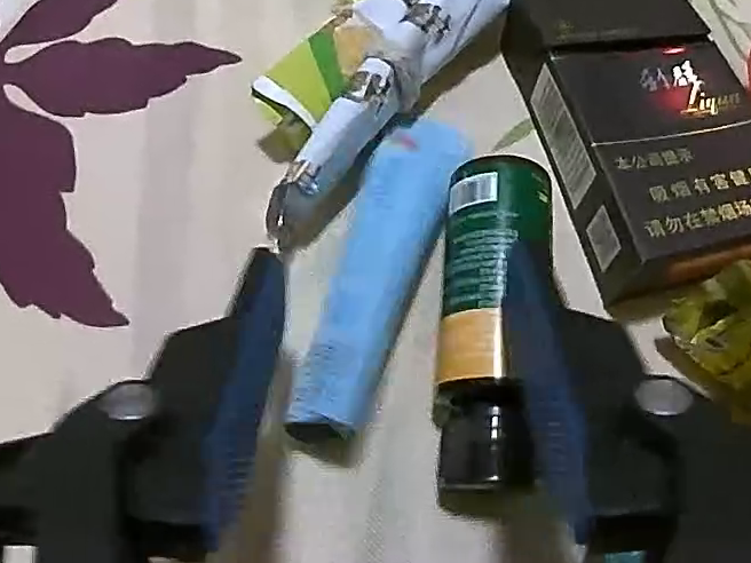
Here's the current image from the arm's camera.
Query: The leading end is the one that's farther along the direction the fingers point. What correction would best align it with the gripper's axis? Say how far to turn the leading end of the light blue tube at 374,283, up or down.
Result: turn it 26 degrees down
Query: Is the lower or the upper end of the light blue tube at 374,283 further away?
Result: upper
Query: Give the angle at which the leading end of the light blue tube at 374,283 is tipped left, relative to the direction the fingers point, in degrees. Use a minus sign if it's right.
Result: -17
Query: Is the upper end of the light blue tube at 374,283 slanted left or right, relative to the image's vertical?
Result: right
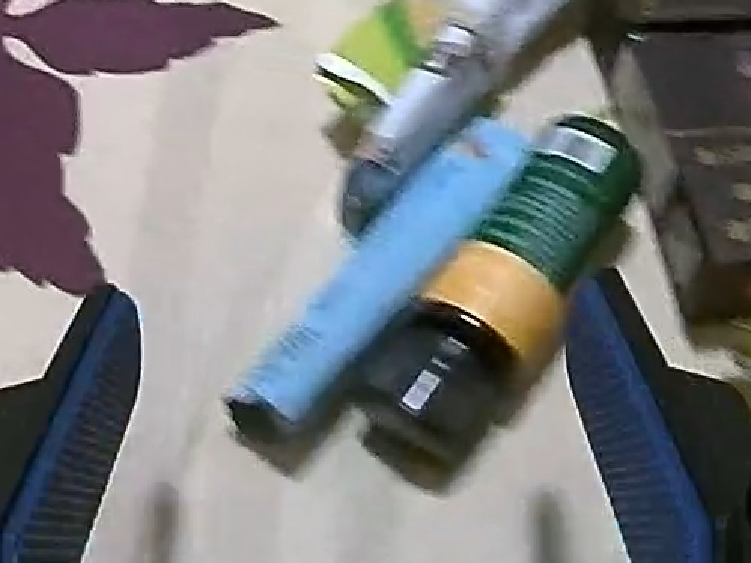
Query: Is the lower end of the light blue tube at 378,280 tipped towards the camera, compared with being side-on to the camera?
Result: yes
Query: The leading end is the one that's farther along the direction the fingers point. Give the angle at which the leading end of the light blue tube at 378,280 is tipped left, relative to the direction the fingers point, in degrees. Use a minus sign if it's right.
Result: -38
